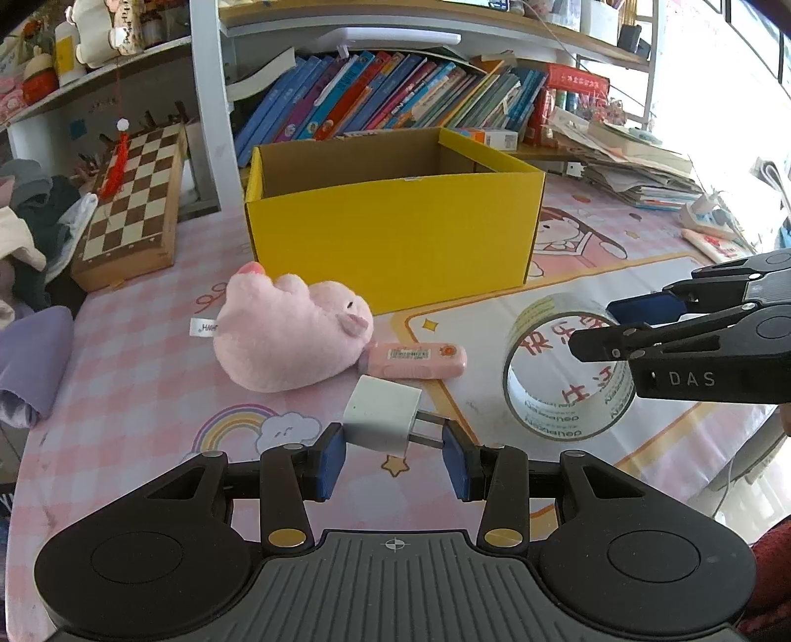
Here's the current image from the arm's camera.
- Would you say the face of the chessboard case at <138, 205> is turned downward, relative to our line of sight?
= No.
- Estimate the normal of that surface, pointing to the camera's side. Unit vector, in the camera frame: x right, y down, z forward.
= x=0.13, y=-0.44, z=-0.89
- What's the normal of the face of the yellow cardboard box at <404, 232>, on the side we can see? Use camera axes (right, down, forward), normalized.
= x=0.31, y=0.61, z=-0.73
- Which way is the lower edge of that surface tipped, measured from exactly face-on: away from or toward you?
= Away.
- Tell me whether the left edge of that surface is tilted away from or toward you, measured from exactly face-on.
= Toward.
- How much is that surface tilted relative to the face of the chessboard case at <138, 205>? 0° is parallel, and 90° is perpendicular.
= 65°.
